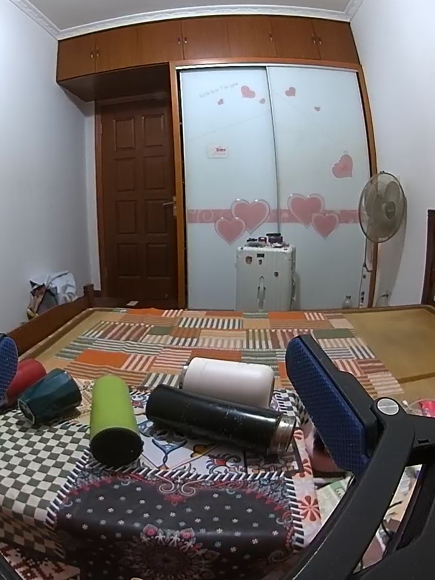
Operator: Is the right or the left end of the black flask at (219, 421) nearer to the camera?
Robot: Right.
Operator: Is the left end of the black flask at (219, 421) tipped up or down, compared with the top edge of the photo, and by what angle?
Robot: Up by 15 degrees.
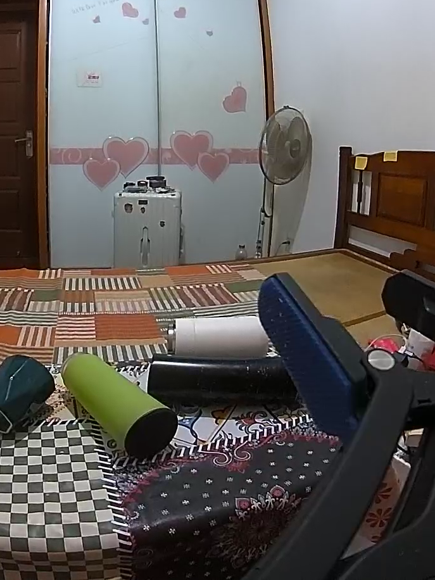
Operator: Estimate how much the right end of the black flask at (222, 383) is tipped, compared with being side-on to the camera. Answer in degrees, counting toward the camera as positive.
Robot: -1
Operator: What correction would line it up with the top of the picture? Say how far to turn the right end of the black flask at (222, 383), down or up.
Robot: Turn it down by 2 degrees.
